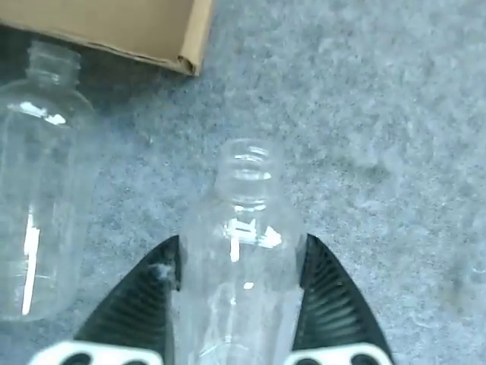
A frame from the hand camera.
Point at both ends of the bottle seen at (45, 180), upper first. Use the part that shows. (47, 43) and (43, 318)
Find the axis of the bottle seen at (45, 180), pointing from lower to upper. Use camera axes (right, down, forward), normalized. (0.11, -0.98, -0.17)
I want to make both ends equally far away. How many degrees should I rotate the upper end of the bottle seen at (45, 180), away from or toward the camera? Turn it 13 degrees away from the camera
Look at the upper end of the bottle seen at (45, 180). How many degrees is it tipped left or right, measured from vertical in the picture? 1 degree right
